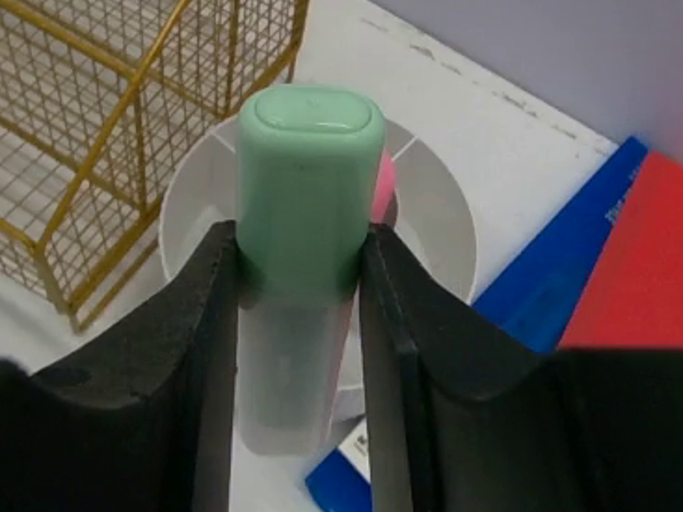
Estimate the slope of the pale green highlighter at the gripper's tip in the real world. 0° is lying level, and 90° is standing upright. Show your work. Ends: upper (308, 85); lower (284, 454)
Axis, lower to upper (right, down, forward): [0.08, -0.67, -0.74]
Up: [0.14, -0.40, -0.90]
Result: 72°
